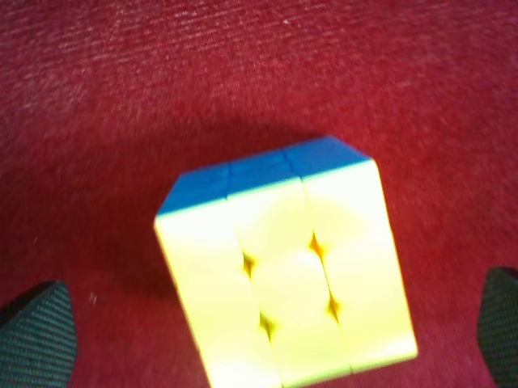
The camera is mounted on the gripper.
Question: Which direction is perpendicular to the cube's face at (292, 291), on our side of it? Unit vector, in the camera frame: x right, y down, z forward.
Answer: (0.07, 0.25, -0.97)

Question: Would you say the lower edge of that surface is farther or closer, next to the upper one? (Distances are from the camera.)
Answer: farther

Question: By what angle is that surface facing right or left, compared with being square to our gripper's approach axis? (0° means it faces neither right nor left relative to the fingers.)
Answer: right by 4°

